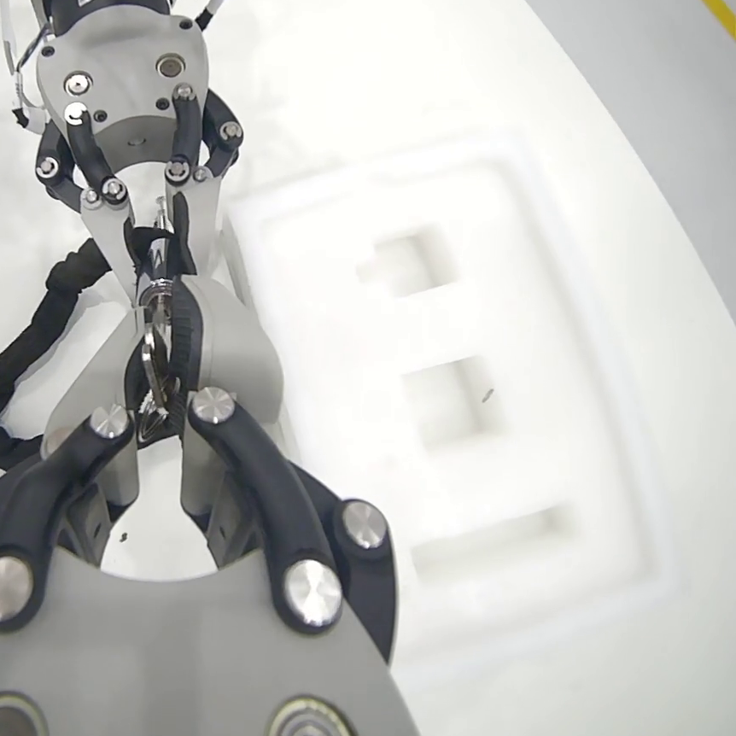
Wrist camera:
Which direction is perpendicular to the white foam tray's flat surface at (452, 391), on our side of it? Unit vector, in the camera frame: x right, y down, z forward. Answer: [0.32, -0.03, -0.95]
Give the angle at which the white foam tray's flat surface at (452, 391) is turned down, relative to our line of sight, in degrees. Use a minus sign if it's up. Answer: 0
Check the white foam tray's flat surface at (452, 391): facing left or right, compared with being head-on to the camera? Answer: Right
